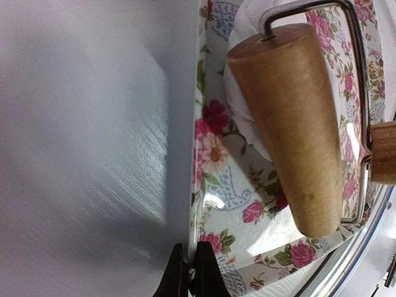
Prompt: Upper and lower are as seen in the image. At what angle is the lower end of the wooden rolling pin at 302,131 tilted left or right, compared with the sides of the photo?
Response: 15 degrees right

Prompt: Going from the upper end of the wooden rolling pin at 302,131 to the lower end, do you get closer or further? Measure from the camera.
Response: Further

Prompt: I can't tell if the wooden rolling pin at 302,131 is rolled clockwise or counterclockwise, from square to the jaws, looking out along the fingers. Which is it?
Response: Counterclockwise

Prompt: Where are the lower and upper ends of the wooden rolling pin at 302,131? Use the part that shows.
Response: 321,237 and 266,30

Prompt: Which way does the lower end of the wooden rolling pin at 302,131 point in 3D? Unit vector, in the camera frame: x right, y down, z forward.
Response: [0.49, 0.72, 0.50]

